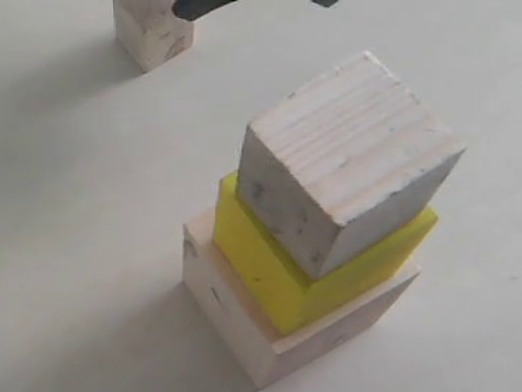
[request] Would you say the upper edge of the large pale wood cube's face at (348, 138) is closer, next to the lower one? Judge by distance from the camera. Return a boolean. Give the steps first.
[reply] Normal (right, down, forward): [0.09, -0.48, -0.87]
Result: false
